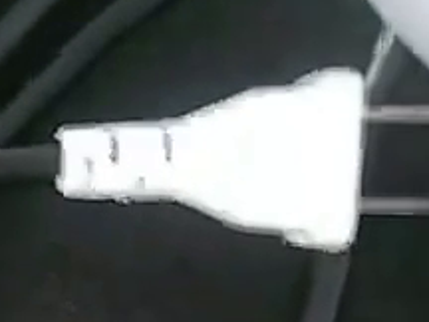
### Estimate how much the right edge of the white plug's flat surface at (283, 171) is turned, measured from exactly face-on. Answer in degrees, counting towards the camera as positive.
-6

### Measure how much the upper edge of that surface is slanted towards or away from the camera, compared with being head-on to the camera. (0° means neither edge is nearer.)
Towards by 3°.

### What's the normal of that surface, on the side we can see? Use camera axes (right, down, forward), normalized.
(0.04, 0.04, -1.00)

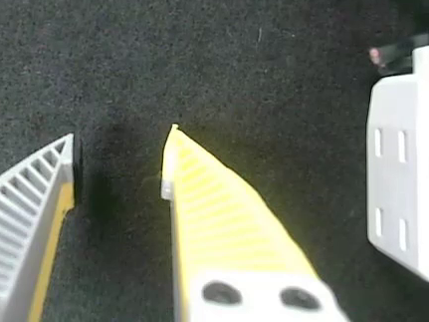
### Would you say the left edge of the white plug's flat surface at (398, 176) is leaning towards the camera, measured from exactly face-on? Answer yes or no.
No.

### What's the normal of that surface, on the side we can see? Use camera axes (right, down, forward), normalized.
(-0.98, -0.06, -0.17)

